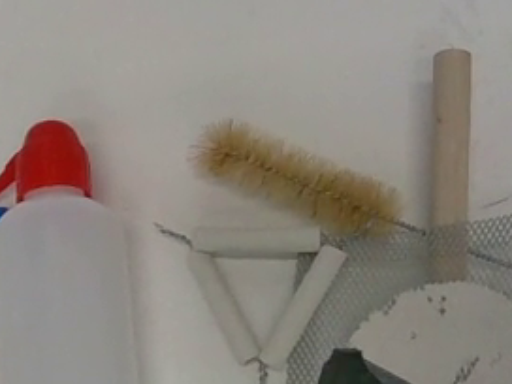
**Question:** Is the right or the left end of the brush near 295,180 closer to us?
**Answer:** Right.

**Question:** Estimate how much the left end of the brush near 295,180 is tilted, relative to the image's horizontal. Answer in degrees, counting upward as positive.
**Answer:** 25

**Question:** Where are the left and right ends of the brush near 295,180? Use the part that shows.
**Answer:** 200,137 and 394,226

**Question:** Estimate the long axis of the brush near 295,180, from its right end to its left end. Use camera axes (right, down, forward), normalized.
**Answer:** [-0.85, -0.41, 0.32]

